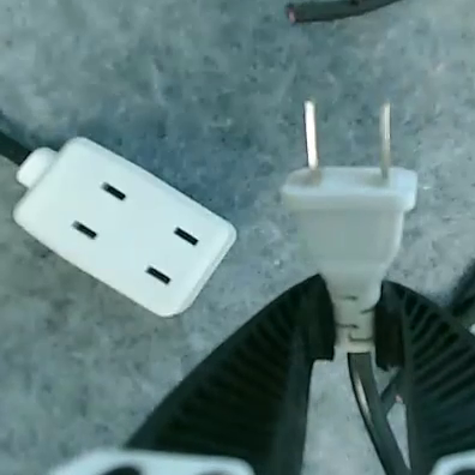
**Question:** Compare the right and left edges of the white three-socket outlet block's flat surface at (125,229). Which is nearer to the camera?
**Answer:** right

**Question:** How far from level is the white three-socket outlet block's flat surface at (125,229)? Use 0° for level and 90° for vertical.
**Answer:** 1 degree

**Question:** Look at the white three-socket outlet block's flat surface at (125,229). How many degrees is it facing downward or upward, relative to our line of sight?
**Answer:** up by 4 degrees

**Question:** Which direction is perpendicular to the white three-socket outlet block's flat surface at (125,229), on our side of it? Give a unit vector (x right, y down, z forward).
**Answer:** (-0.10, -0.06, -0.99)

